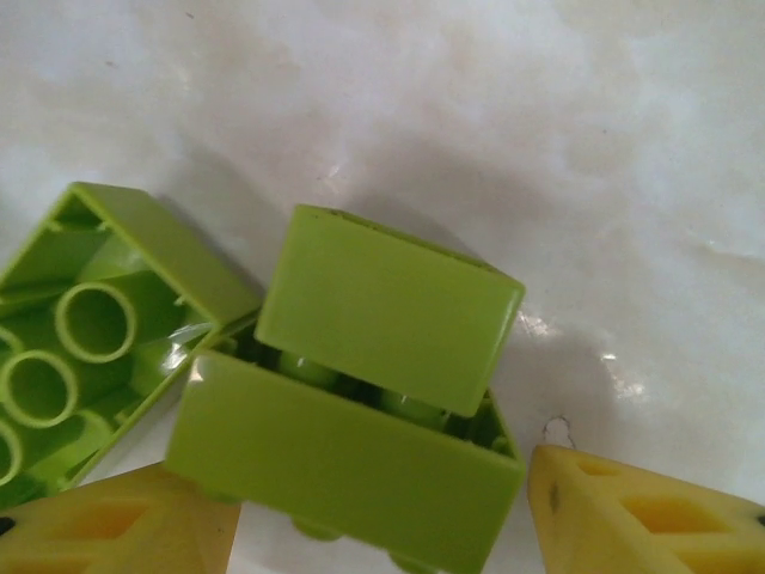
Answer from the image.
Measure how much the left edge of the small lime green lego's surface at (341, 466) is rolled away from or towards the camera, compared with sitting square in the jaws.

2° away from the camera

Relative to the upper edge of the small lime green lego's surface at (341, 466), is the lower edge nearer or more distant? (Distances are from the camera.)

More distant

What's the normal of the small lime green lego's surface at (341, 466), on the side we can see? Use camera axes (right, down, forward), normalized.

[-0.04, 0.13, -0.99]

